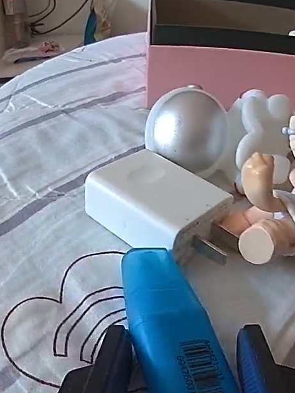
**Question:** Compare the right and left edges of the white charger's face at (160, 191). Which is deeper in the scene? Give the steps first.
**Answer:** Normal (right, down, forward): x=0.09, y=-0.81, z=-0.58
Result: The right edge.

